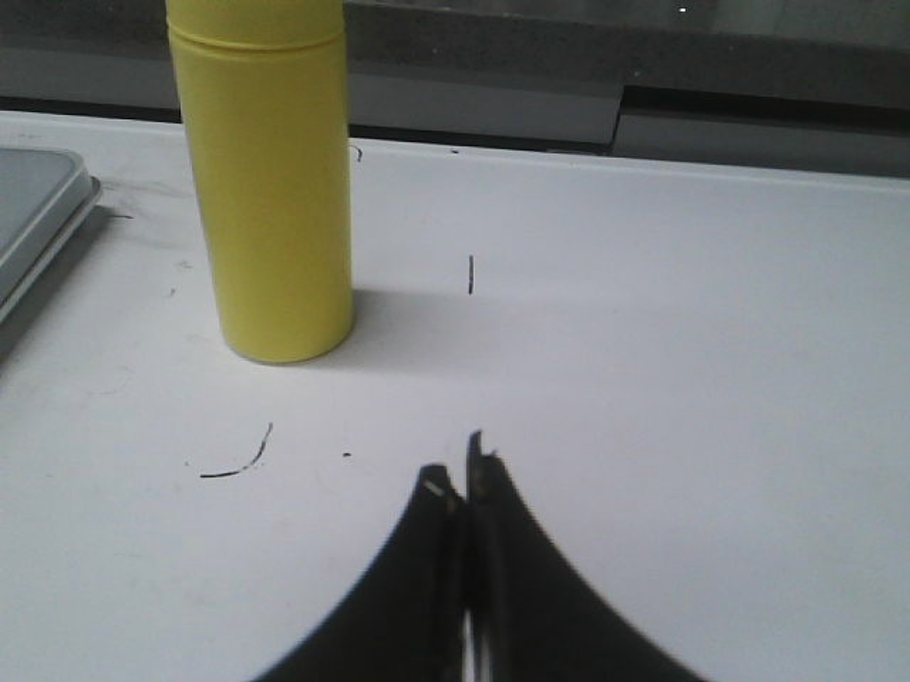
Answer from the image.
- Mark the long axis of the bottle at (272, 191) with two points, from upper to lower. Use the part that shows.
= (252, 0) and (289, 361)
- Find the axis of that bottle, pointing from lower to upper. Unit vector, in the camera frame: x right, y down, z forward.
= x=0.08, y=-0.76, z=-0.65
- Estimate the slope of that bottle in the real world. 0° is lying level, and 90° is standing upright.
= 90 degrees.
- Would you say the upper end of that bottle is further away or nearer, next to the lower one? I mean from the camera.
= Nearer.
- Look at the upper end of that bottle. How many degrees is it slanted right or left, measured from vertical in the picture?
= 6 degrees left.
